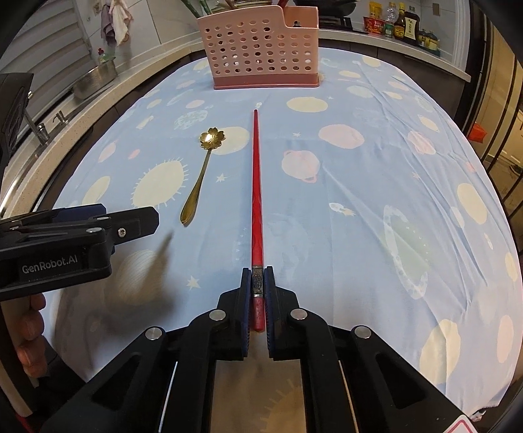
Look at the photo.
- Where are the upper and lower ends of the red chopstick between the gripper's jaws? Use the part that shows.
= (255,109) and (258,331)
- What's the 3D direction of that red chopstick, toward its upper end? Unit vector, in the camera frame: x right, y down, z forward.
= x=-0.02, y=-0.81, z=0.58
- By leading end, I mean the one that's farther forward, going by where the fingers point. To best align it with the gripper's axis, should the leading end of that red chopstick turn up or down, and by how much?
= Turn it down by 42 degrees.
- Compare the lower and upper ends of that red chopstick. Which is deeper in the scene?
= The upper end.
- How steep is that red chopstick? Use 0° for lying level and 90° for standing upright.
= 2 degrees.
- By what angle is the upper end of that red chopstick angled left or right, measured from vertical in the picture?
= Left by 1 degree.
